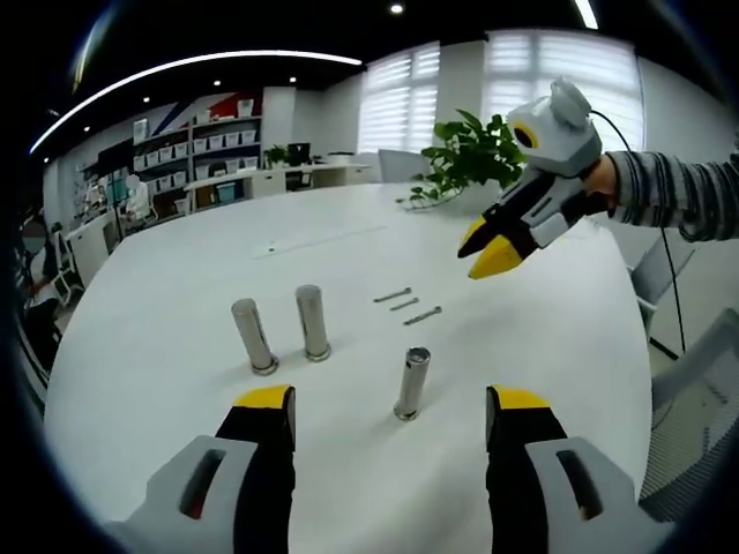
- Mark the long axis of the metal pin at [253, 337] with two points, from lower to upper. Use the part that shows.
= [268, 374] and [241, 299]
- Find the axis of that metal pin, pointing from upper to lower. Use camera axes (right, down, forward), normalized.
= [-0.02, 0.88, 0.48]
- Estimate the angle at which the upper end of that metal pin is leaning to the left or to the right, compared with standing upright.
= 0°
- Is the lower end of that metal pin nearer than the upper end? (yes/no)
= no
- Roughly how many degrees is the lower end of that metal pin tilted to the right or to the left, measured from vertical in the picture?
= 20° to the right
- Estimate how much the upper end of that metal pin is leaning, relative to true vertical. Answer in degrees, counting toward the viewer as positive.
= -1
